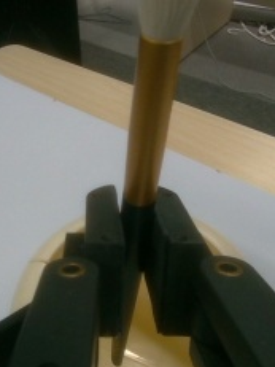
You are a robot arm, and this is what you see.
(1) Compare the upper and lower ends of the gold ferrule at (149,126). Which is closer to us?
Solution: upper
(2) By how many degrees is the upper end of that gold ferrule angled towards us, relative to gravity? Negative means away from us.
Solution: -14
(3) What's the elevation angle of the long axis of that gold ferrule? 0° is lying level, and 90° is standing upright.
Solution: 75°
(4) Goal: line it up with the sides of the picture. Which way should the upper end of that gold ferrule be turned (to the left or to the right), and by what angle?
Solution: turn it 7° left
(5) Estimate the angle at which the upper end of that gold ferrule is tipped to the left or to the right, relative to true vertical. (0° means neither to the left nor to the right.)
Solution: 3° right
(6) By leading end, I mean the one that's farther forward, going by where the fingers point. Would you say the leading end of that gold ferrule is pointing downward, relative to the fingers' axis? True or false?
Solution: true
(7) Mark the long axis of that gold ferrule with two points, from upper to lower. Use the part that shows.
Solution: (160,38) and (139,206)
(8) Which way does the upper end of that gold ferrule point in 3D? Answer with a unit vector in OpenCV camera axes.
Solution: [0.09, -0.83, -0.56]
